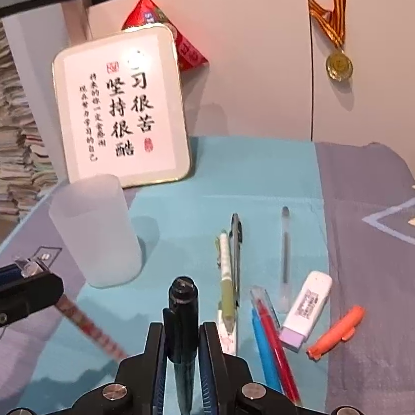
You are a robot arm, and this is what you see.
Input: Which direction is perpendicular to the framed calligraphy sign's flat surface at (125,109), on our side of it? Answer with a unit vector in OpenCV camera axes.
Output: (-0.02, 0.19, -0.98)
